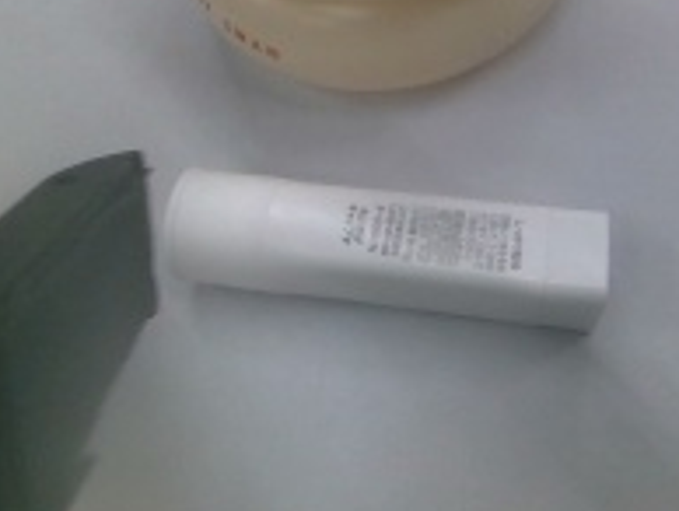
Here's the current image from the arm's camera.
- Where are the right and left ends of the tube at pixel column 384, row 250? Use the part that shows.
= column 608, row 281 and column 160, row 219
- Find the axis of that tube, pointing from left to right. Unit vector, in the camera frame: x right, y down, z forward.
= (0.97, 0.14, -0.20)
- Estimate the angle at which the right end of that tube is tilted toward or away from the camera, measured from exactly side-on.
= toward the camera by 9°
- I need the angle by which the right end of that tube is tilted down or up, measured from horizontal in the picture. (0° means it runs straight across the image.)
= down by 8°
